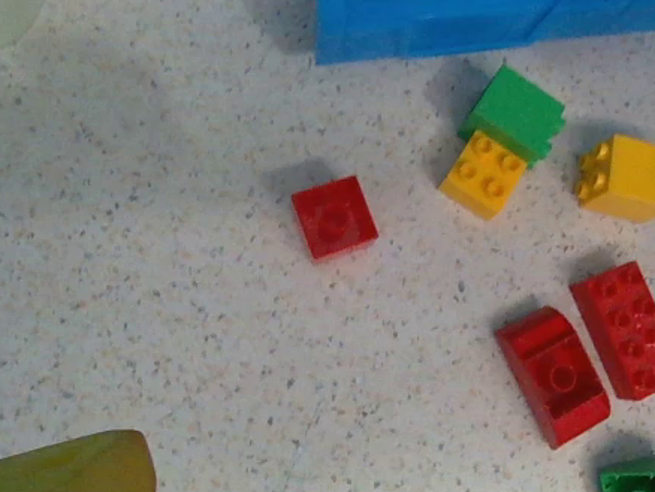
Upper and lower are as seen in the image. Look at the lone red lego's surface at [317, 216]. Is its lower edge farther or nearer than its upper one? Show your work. Normal (right, down, forward): (0.08, -0.13, -0.99)
Result: Nearer
